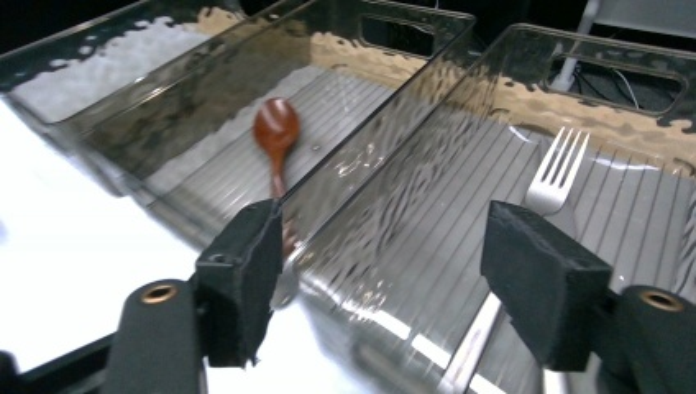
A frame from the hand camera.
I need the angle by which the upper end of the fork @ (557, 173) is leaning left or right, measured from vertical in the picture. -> 26° right
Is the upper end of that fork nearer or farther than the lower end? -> farther
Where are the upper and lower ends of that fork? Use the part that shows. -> (578, 130) and (538, 213)
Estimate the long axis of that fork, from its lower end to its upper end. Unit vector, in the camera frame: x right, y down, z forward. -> (0.59, -0.63, 0.51)
